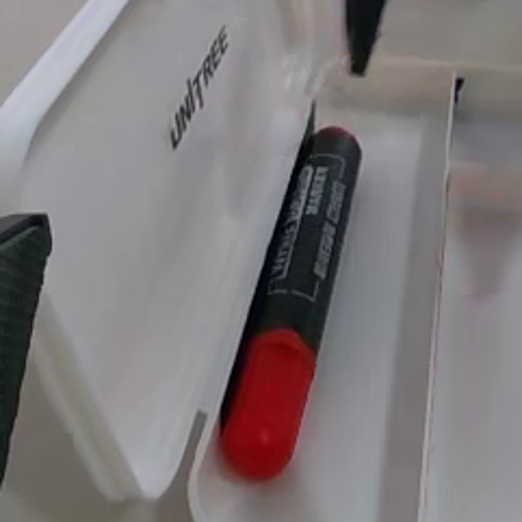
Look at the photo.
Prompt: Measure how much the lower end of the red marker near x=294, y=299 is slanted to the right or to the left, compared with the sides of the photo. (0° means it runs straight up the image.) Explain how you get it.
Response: Ends: lower x=251, y=478; upper x=336, y=127
Result: Left by 13 deg.

